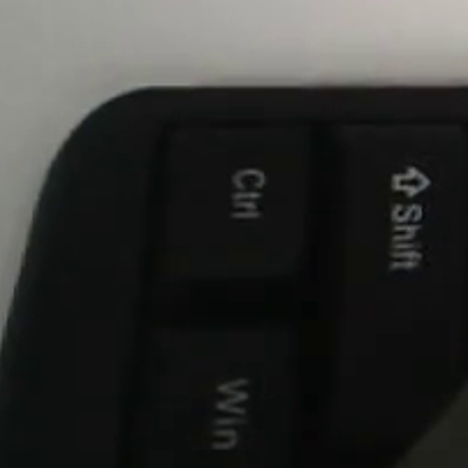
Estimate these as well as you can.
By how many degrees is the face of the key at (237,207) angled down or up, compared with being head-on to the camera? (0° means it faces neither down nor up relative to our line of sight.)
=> 25 degrees up
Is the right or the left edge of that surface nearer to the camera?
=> the right edge
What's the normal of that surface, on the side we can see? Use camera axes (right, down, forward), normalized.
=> [-0.27, -0.38, -0.88]
